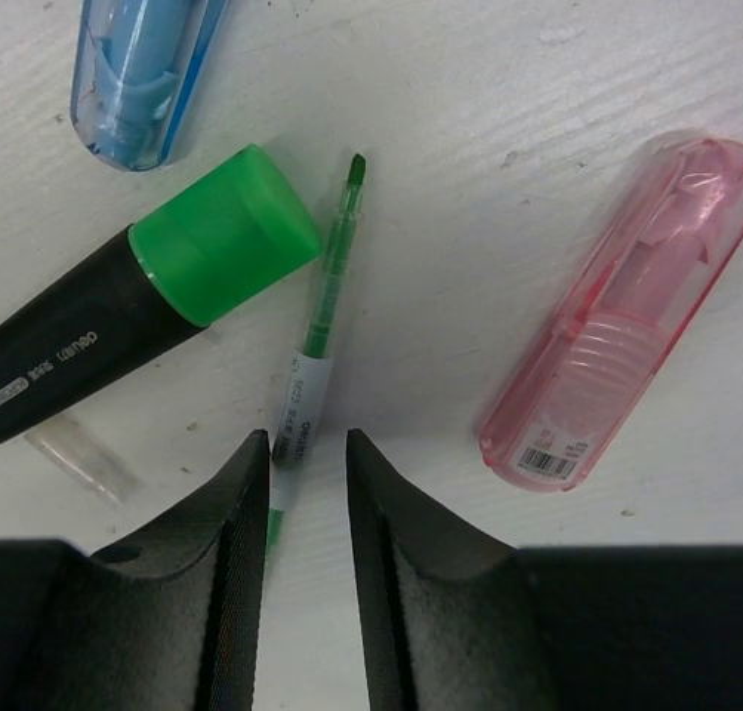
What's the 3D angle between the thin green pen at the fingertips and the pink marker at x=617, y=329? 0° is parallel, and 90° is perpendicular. 9°
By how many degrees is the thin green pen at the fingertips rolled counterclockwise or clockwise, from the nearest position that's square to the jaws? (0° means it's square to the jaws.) CW by 13°
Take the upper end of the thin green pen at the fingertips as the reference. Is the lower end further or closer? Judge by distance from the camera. further
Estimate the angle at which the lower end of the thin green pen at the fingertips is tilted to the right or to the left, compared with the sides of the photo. left by 13°
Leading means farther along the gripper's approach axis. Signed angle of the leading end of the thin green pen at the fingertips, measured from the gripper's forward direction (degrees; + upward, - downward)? 65
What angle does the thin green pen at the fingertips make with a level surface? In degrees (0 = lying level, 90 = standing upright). 3°
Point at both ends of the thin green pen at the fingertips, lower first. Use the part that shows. x=267, y=551 and x=361, y=155
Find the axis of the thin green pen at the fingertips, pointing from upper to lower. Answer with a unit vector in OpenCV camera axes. [-0.25, 0.89, 0.39]
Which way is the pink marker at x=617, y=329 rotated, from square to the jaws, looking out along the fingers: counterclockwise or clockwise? CW
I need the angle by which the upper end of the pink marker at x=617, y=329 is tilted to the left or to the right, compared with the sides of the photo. right by 31°
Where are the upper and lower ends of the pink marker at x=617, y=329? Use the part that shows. x=732, y=141 and x=519, y=489
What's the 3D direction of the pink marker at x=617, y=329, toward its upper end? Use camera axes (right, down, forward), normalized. [0.38, -0.86, -0.33]
